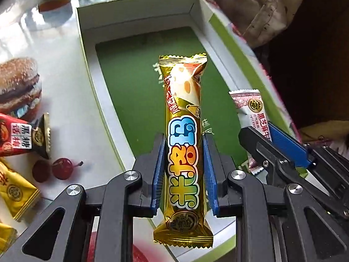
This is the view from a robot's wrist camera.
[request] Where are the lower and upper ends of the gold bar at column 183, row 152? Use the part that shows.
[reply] column 186, row 249 and column 180, row 53
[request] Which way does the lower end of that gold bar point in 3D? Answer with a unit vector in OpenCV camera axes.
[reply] [0.01, 0.97, -0.25]
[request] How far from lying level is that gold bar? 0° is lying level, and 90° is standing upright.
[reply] 0 deg.
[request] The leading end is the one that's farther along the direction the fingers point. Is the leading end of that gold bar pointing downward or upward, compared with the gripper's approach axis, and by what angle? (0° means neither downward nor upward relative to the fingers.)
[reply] 48 deg upward.
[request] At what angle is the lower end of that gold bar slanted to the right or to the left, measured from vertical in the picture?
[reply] 2 deg to the right.
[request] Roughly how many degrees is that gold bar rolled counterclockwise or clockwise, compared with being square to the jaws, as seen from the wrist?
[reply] 2 deg counterclockwise.
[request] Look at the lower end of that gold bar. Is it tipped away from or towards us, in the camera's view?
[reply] Towards us.
